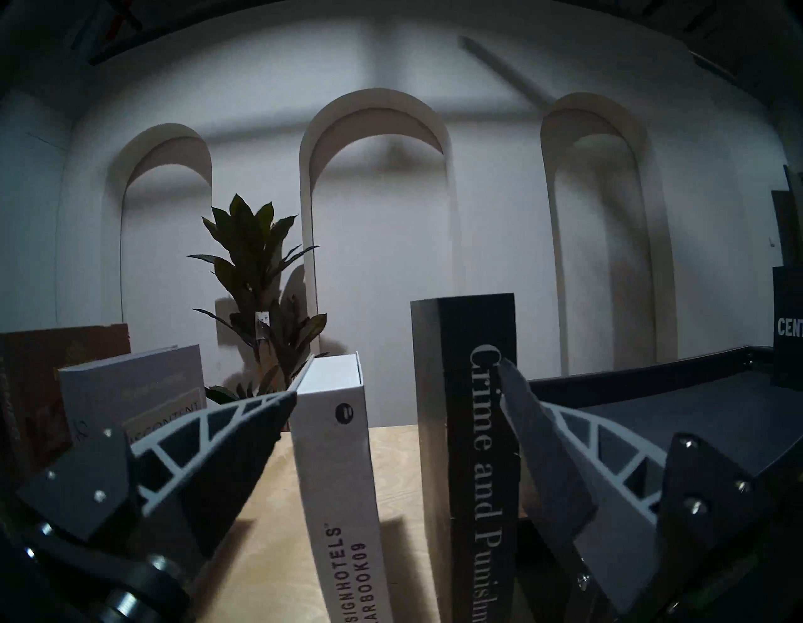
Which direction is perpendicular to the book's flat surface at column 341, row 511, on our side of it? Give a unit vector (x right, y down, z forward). [0.18, 0.00, -0.98]
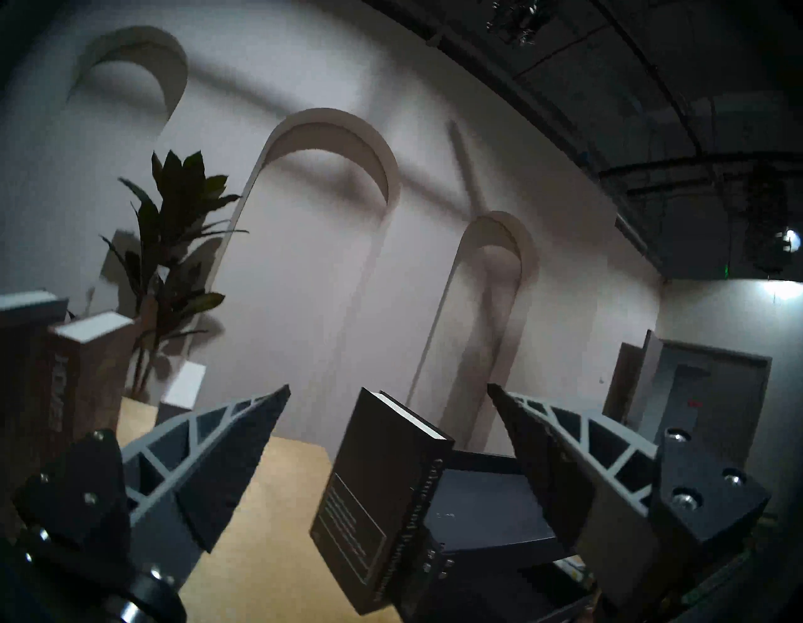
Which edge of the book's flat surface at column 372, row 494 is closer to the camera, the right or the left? The right edge.
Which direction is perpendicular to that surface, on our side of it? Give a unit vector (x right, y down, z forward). [-0.73, -0.31, -0.61]
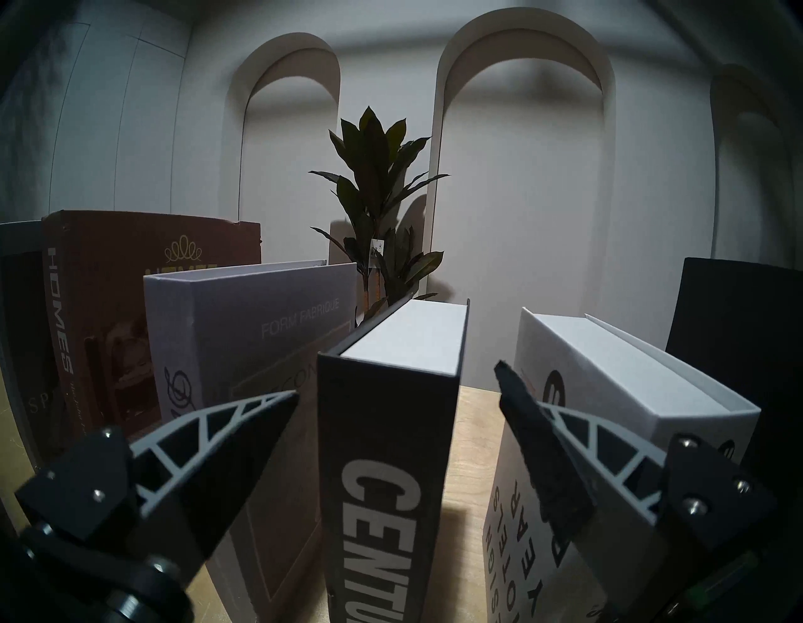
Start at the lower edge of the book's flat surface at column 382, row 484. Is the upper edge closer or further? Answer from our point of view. Closer.
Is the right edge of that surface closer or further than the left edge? Closer.
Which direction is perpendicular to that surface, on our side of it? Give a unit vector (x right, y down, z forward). [-0.22, 0.20, -0.95]
